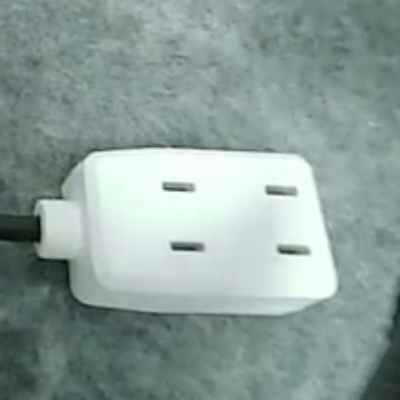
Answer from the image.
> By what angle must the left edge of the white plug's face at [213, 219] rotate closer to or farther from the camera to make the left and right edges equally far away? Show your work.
Normal (right, down, forward): x=0.38, y=-0.31, z=-0.87
Result: turn it 24° farther from the camera
